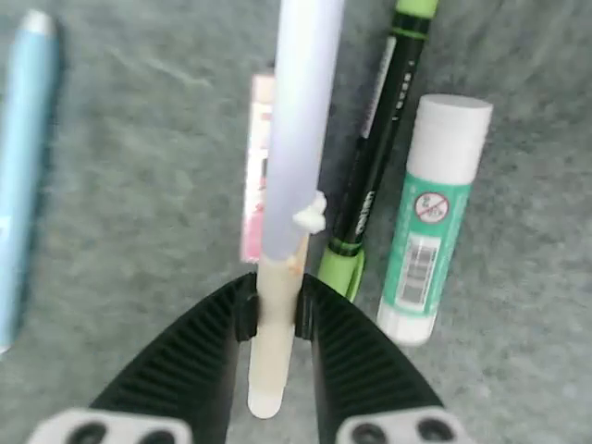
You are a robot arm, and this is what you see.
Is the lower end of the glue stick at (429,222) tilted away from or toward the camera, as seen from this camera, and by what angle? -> away from the camera by 27 degrees
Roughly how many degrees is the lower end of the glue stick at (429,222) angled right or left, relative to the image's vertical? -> left by 12 degrees
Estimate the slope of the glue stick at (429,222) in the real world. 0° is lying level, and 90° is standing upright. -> 1 degree
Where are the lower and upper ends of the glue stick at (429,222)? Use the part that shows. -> (403,345) and (456,95)
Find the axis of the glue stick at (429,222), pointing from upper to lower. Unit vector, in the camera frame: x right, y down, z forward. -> (-0.05, 0.89, 0.45)
